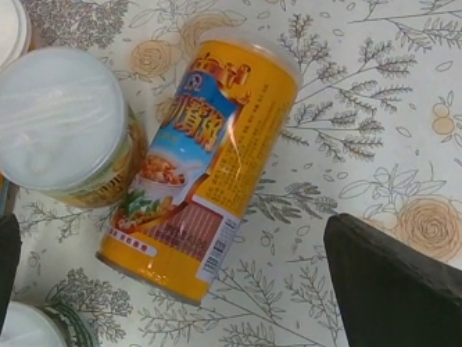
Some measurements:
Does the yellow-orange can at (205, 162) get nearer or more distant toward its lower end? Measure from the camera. Nearer.
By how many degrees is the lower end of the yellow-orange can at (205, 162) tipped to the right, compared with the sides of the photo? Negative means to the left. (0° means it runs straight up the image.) -23
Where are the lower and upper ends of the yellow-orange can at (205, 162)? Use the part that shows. (154, 286) and (257, 38)
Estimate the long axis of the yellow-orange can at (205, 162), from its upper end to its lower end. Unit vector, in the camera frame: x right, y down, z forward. (-0.37, 0.91, -0.16)
